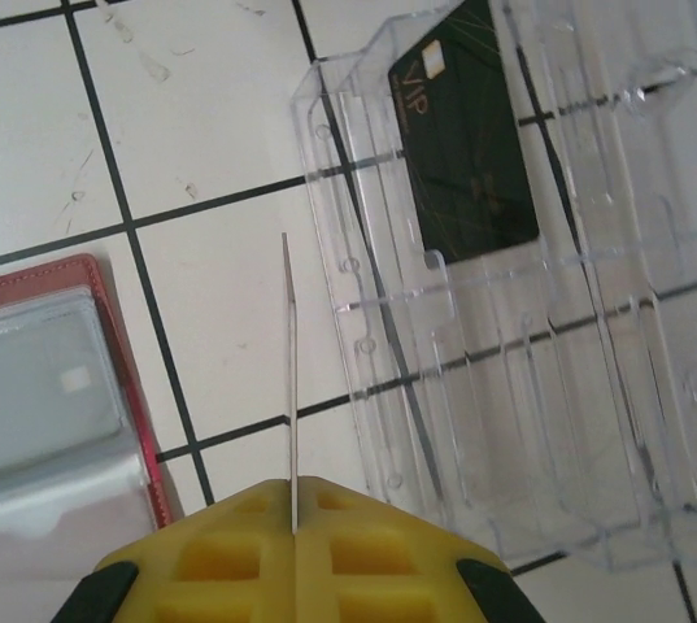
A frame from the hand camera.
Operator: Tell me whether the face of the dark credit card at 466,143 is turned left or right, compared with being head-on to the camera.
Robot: left
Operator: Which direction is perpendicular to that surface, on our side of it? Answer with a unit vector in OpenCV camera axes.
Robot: [-0.83, 0.18, -0.53]
